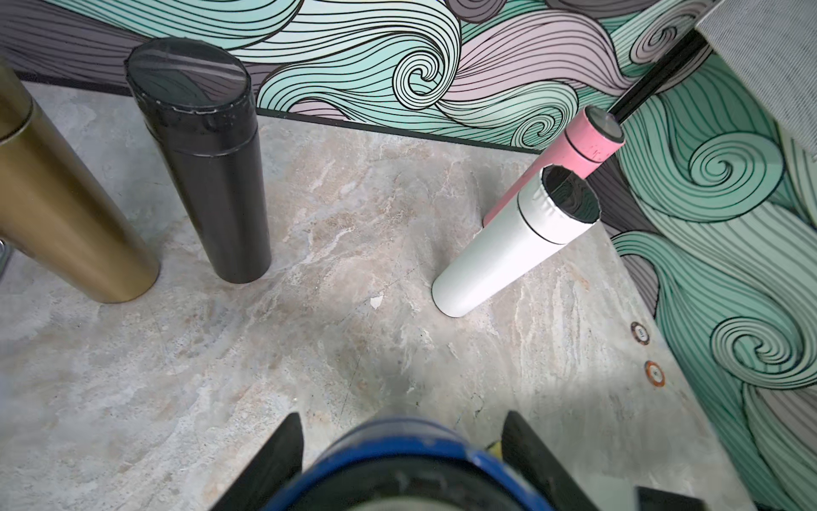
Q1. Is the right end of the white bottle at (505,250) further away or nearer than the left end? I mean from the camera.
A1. Nearer.

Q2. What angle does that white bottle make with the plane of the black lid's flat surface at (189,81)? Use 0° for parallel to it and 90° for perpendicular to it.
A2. 89°.

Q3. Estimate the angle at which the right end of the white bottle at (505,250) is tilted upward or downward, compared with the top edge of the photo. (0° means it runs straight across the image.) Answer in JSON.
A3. {"direction": "up", "degrees": 39}

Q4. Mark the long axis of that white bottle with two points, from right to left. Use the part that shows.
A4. (588,184) and (436,306)

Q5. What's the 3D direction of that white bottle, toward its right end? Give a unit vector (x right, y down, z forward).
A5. x=0.35, y=-0.46, z=-0.81

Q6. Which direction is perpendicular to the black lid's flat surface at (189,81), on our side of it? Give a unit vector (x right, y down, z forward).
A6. x=0.35, y=-0.45, z=-0.82

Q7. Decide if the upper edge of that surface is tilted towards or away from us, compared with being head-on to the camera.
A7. Away.

